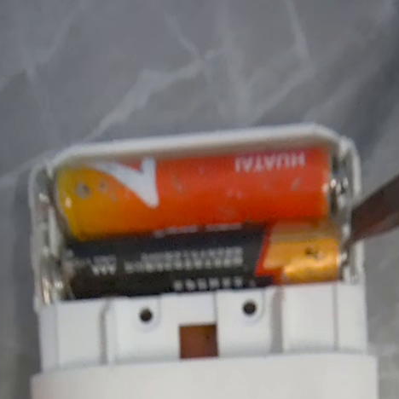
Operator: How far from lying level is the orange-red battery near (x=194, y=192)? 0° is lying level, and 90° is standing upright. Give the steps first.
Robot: Ends: right (x=332, y=178); left (x=56, y=206)
Axis, left to right (right, down, forward): (0.99, -0.09, -0.09)
Up: (-0.14, -0.40, -0.90)
Result: 1 deg
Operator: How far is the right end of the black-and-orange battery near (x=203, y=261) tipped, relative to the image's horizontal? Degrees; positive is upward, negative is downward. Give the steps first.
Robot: Ends: right (x=341, y=249); left (x=63, y=273)
Result: 5
